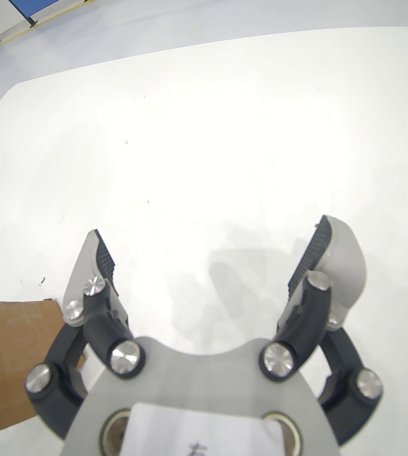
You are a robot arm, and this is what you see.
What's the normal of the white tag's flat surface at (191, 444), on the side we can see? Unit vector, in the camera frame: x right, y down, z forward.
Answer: [0.02, -0.72, -0.70]
